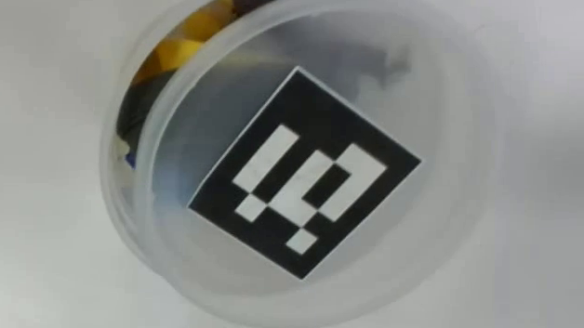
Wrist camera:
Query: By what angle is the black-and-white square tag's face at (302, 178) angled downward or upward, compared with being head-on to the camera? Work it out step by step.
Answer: Normal (right, down, forward): [0.32, 0.31, -0.89]
Result: Downward by 21 degrees
